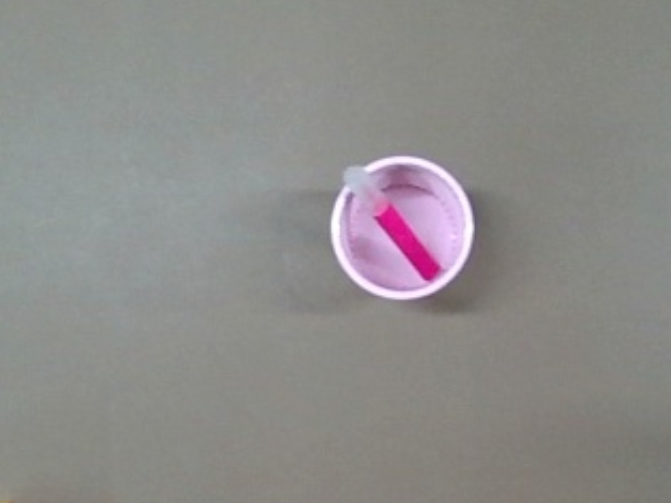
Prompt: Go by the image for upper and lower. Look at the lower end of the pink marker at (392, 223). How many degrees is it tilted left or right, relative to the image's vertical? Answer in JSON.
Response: {"direction": "right", "degrees": 38}

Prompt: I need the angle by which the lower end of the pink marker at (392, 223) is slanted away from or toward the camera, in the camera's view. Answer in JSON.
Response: {"direction": "away", "degrees": 45}

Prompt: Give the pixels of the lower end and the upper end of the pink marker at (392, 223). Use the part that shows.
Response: (435, 277) and (349, 168)

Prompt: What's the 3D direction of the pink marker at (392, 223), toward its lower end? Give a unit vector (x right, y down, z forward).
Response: [0.50, 0.53, 0.69]

